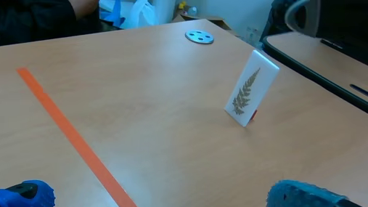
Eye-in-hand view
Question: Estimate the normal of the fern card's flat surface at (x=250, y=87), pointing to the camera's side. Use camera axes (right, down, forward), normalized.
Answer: (-0.79, 0.11, -0.60)

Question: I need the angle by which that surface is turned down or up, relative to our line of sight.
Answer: Down by 5°.

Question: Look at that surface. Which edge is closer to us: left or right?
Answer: Right.

